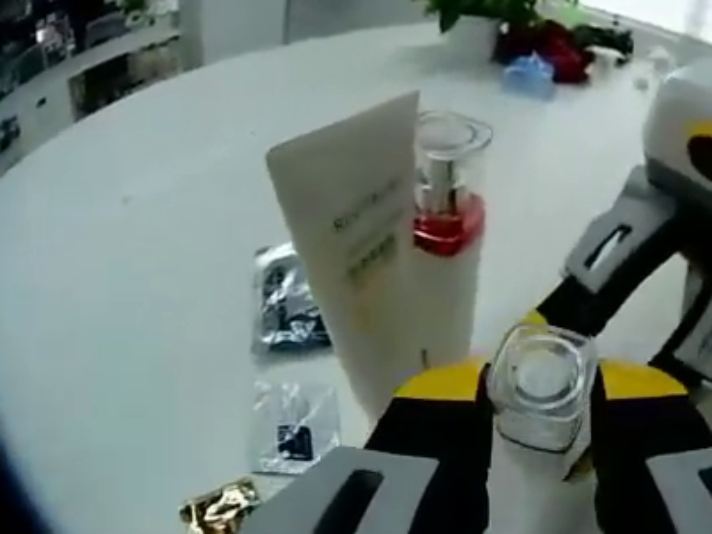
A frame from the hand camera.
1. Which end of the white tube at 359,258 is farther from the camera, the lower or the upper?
the lower end
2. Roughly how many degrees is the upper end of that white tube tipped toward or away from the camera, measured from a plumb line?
away from the camera by 4°
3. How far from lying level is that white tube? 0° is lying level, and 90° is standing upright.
86°
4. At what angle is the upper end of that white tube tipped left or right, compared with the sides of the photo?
left by 9°
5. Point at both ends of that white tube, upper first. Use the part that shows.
344,95 and 396,417
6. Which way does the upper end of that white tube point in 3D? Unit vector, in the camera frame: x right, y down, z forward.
[-0.13, -0.76, -0.64]
